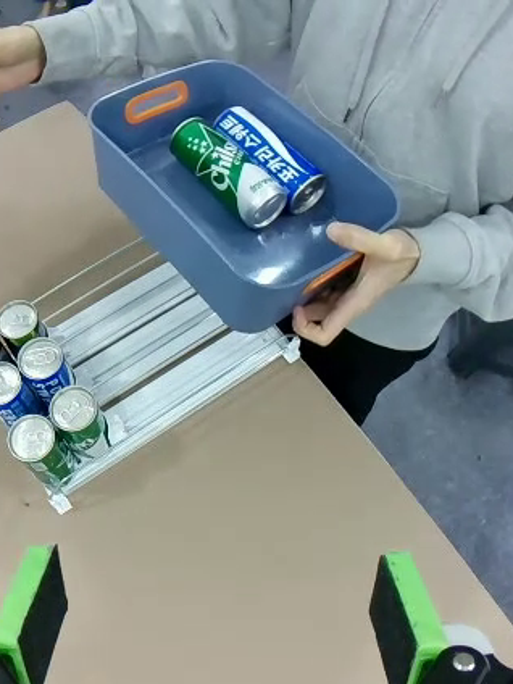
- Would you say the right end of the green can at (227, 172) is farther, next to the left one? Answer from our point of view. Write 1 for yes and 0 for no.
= 0
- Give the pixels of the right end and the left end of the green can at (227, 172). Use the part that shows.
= (276, 217) and (177, 127)
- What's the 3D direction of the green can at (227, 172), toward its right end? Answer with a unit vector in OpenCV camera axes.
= x=0.64, y=0.71, z=-0.28
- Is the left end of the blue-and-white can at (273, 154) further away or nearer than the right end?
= Further away
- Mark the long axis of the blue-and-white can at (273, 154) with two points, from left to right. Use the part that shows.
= (226, 109) and (318, 201)
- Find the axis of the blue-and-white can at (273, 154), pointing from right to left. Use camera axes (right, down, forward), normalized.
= x=-0.61, y=-0.76, z=0.24
